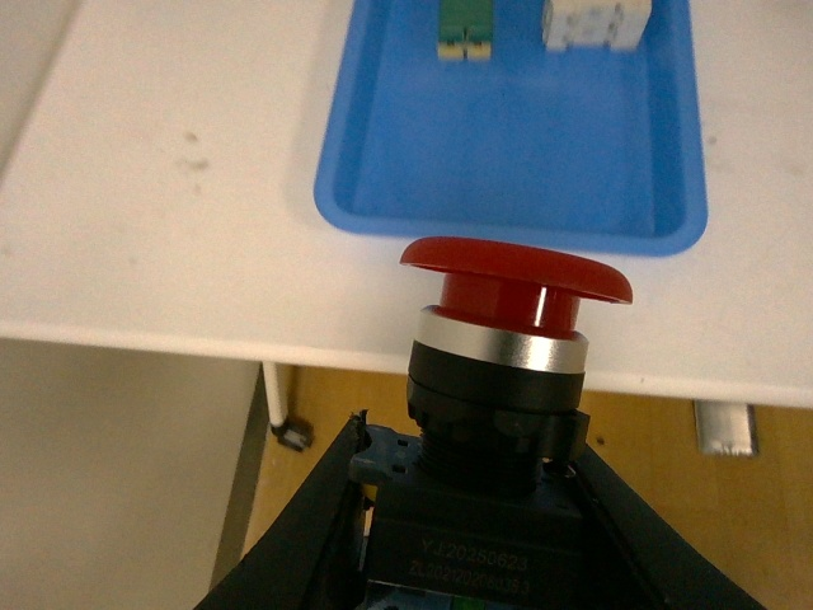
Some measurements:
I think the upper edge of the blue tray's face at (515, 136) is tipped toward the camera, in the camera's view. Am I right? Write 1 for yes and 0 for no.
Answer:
0
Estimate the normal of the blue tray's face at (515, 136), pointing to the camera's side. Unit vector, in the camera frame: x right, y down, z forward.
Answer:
(-0.10, -0.33, -0.94)
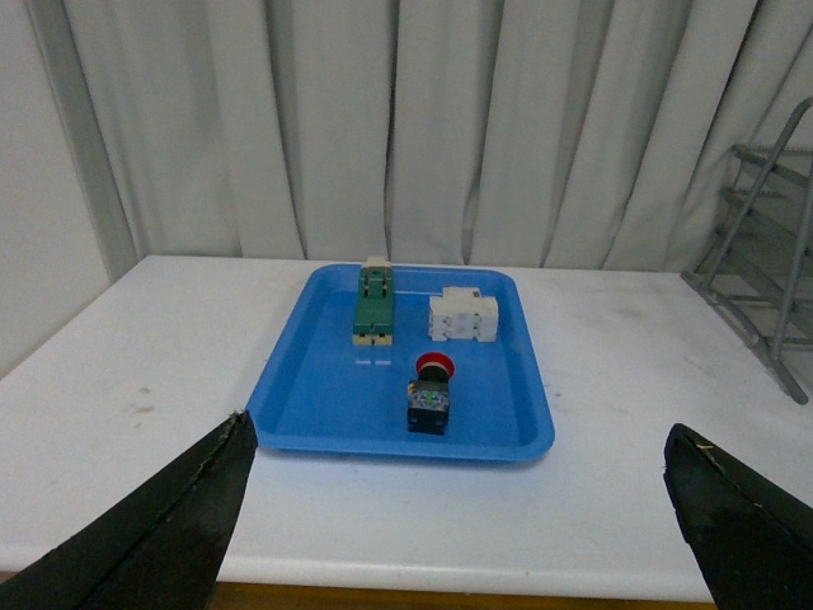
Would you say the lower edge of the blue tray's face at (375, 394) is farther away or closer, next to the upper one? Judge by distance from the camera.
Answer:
closer
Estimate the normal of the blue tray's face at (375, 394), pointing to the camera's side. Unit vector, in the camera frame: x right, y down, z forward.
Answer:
(0.01, -0.85, -0.53)
